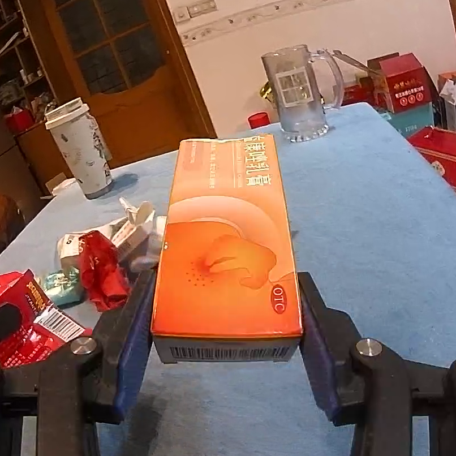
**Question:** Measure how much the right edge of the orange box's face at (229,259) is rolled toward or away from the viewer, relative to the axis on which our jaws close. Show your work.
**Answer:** Normal (right, down, forward): [-0.02, -0.65, -0.76]
Line between the fingertips: [1.00, 0.00, 0.02]
Result: toward the viewer by 2°

